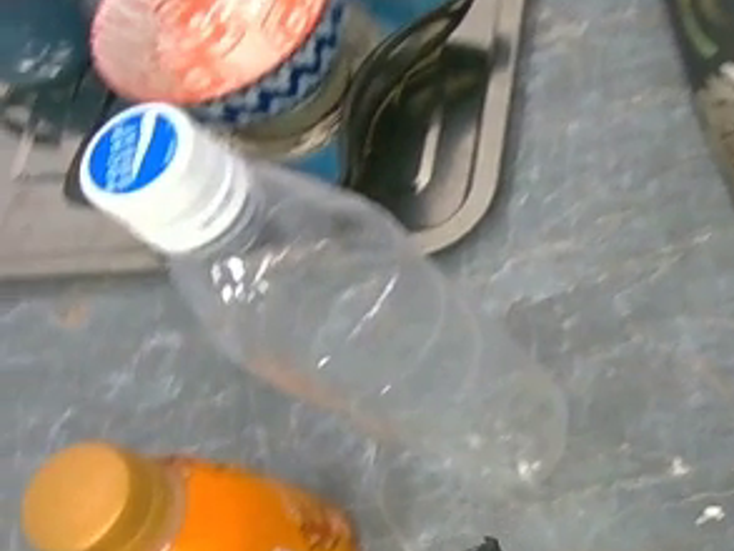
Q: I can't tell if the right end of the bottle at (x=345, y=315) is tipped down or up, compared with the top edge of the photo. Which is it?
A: Down
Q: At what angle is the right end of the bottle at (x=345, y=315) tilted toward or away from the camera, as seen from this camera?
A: 44° away
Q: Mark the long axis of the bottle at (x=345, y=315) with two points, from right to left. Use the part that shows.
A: (x=551, y=462) and (x=94, y=136)
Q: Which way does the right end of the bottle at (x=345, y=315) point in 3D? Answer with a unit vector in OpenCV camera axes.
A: [0.58, 0.48, 0.66]
